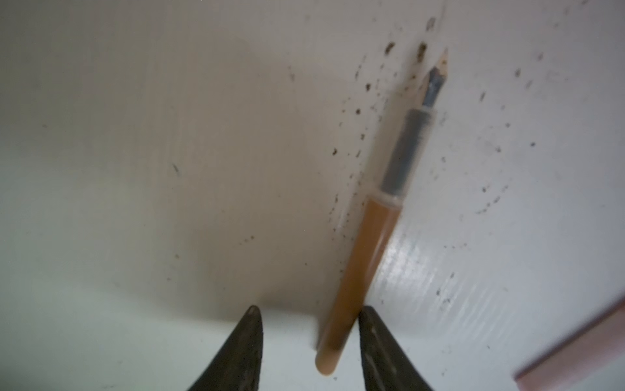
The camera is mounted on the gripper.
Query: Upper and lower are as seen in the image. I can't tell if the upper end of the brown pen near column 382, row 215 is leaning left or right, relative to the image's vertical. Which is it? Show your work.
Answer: Ends: upper column 445, row 49; lower column 321, row 373
Result: Right
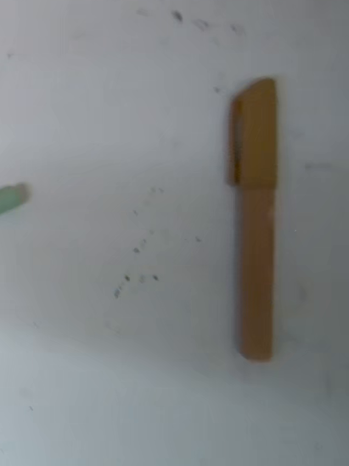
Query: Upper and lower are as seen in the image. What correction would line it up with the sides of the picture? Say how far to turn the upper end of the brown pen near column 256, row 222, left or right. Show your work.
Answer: Ends: upper column 255, row 80; lower column 257, row 361
Result: 0 degrees
